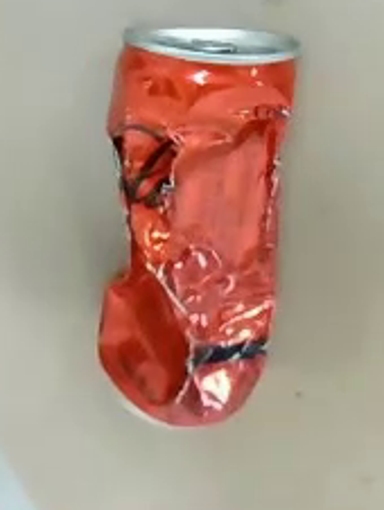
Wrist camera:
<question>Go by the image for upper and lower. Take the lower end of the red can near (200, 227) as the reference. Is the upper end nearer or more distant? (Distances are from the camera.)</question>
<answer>nearer</answer>
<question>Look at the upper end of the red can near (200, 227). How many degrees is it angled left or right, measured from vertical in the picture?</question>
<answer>6° right</answer>
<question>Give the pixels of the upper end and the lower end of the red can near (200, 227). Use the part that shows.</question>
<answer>(217, 28) and (175, 425)</answer>
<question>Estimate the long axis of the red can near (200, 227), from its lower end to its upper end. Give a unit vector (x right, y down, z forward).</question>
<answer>x=0.09, y=-0.85, z=-0.53</answer>
